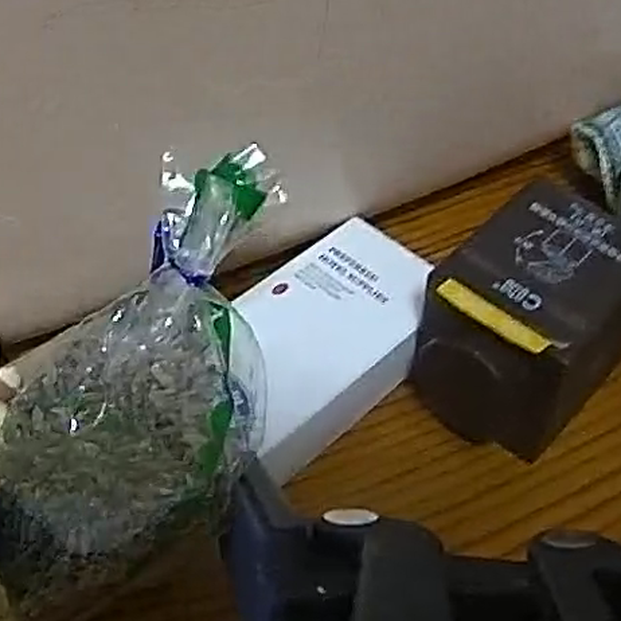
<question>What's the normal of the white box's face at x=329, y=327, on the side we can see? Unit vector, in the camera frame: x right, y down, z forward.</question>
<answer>x=0.03, y=-0.66, z=-0.75</answer>
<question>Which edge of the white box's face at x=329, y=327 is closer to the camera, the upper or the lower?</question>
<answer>The lower edge</answer>
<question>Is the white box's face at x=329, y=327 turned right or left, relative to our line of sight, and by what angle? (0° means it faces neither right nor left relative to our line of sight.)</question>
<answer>3 degrees right</answer>
